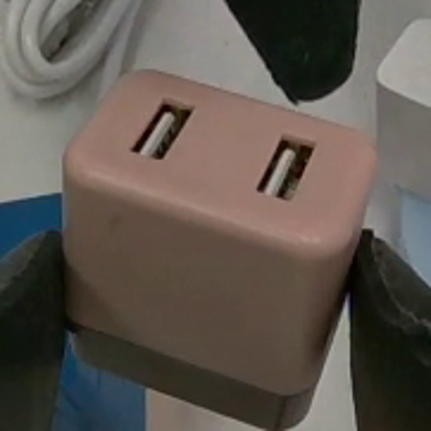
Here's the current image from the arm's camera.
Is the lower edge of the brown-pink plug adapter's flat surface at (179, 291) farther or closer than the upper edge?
Farther.
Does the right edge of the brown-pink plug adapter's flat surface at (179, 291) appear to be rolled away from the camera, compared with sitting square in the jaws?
No.
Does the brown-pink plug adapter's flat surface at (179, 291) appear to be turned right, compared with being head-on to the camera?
No.
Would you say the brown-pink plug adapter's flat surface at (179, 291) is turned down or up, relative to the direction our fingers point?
Up.
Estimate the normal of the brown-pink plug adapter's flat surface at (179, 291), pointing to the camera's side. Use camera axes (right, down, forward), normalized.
[-0.32, 0.62, -0.72]
